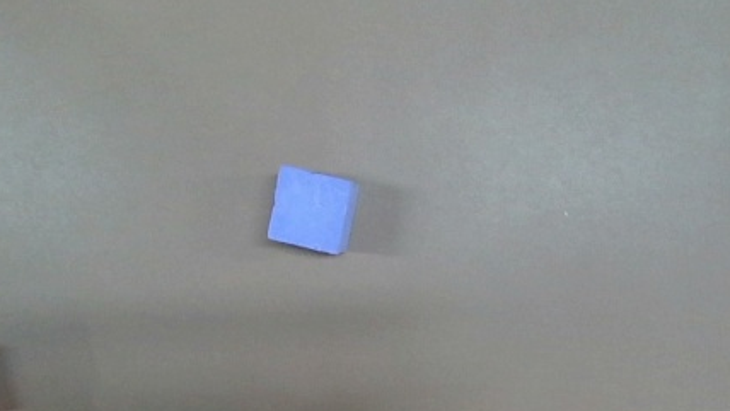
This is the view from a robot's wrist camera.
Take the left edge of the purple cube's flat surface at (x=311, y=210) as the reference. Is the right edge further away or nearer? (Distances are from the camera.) nearer
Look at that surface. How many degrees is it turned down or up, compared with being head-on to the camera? 1° up
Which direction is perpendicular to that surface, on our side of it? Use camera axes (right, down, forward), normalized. x=-0.12, y=-0.03, z=-0.99
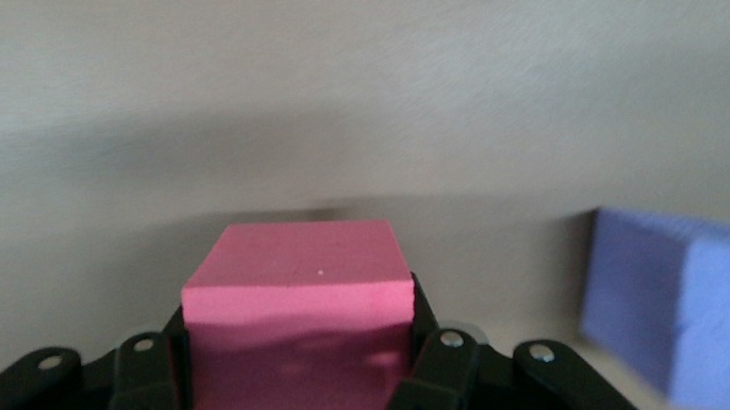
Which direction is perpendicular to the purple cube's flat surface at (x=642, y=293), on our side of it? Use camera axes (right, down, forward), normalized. x=-0.99, y=-0.11, z=-0.12
